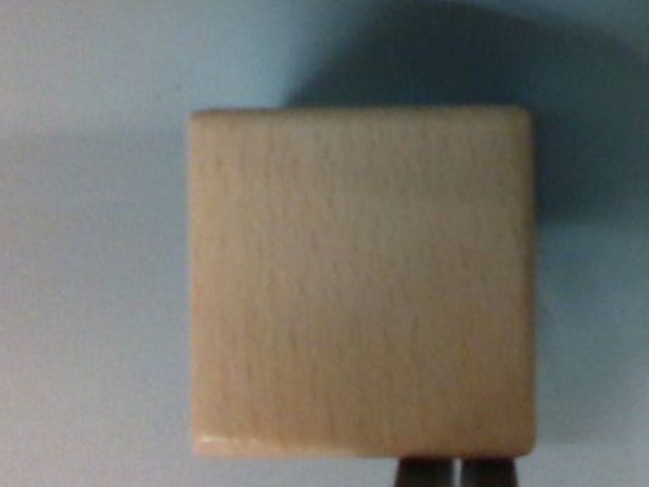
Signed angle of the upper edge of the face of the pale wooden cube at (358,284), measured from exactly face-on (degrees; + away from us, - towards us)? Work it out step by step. Normal (right, down, forward): [-0.19, 0.13, -0.97]
Result: -10
